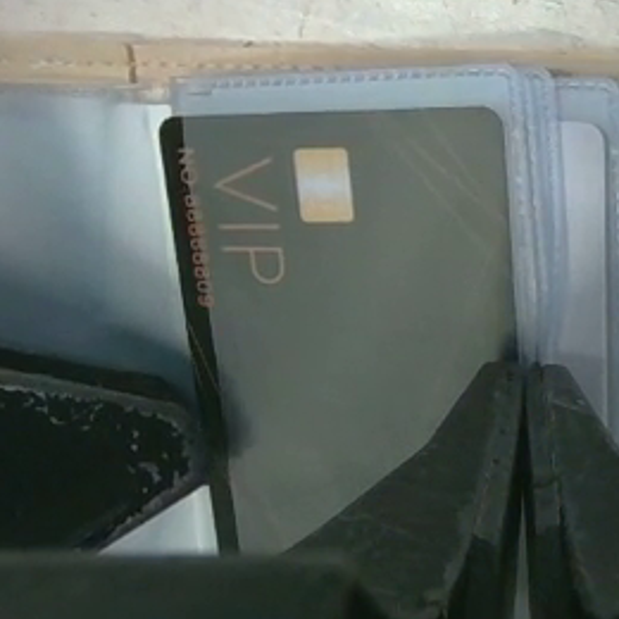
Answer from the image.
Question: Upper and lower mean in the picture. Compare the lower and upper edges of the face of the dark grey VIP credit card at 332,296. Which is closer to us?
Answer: upper

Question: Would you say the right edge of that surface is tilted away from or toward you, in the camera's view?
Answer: toward

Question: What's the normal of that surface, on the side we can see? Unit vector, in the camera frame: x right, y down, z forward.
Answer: [-0.37, 0.31, -0.87]

